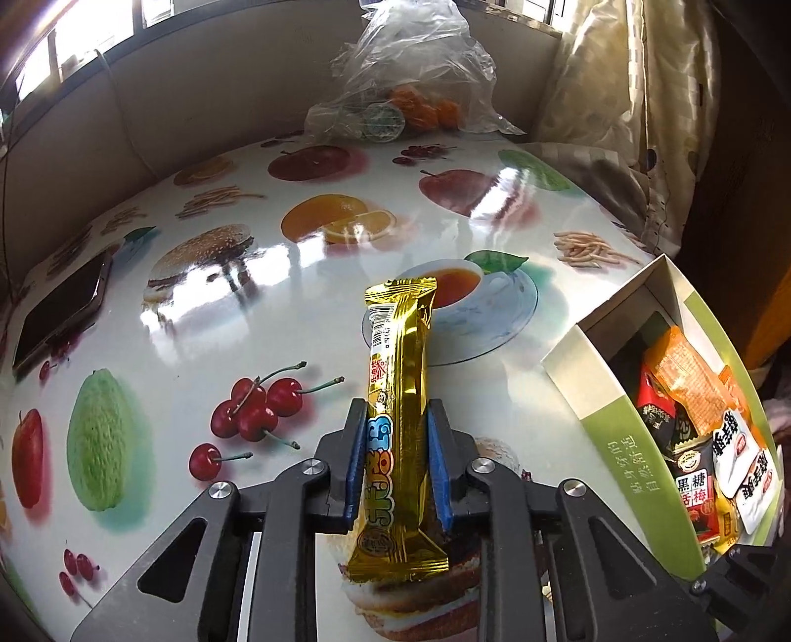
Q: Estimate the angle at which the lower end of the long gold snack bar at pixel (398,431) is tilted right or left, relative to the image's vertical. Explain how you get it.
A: Ends: lower (394,583); upper (401,277)
Result: 1° left
